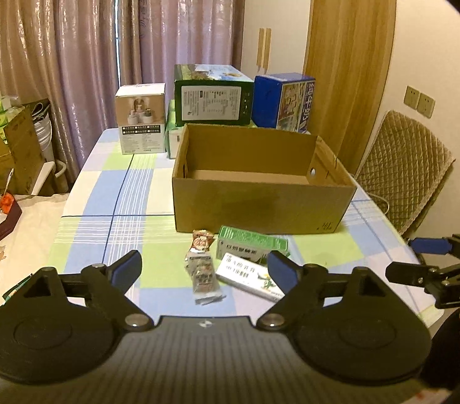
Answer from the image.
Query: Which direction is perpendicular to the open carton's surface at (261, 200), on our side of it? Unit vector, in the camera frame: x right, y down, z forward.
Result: [0.06, 0.68, -0.73]
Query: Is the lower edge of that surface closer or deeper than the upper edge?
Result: deeper
